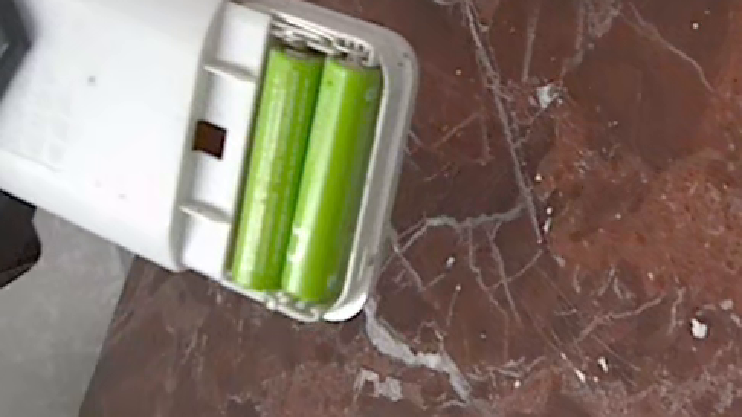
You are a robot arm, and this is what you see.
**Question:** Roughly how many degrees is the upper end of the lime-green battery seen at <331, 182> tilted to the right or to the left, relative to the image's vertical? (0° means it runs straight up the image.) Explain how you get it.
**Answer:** Ends: upper <355, 64>; lower <306, 304>
Result: To the right by 12°.

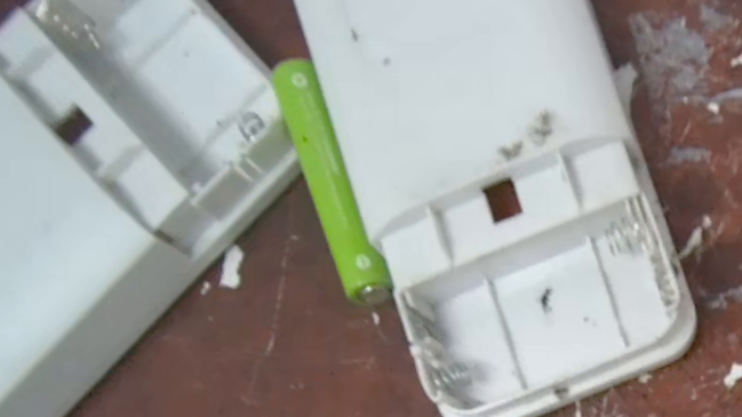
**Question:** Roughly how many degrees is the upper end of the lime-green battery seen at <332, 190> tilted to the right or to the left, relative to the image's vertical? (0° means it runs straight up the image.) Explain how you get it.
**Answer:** Ends: upper <288, 60>; lower <370, 305>
Result: To the left by 19°.

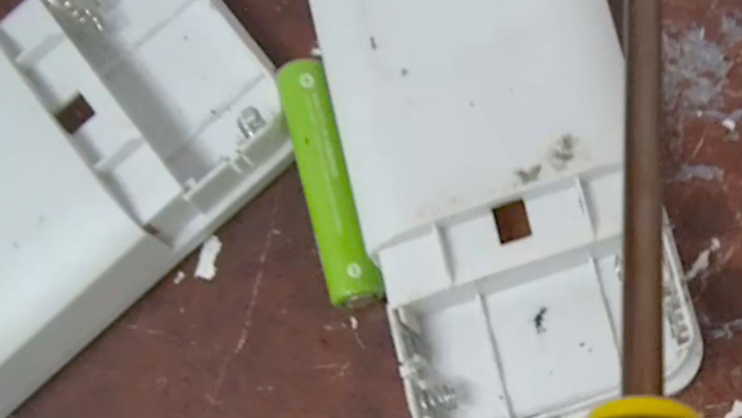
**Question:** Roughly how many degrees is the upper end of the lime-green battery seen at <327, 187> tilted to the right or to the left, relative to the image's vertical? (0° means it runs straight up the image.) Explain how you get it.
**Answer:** Ends: upper <296, 60>; lower <356, 305>
Result: To the left by 14°.

